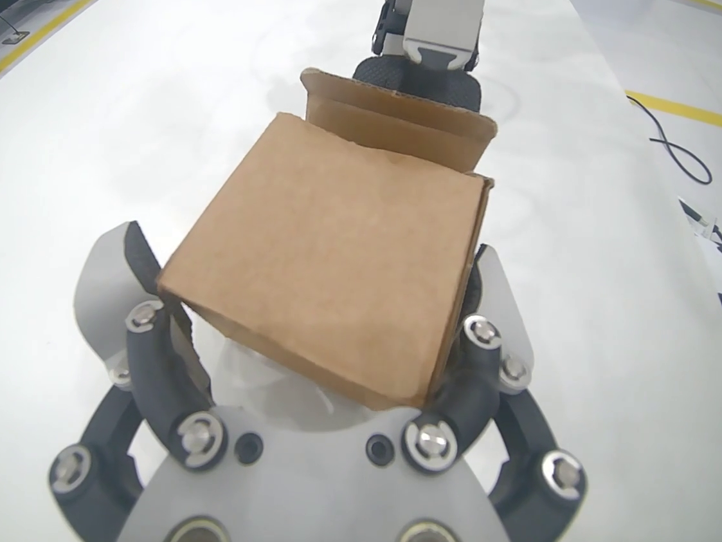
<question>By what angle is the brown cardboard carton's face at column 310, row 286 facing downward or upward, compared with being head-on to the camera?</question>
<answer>Up by 21 degrees.</answer>
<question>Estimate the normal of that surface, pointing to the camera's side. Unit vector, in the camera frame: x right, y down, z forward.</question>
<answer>(0.17, -0.40, -0.90)</answer>
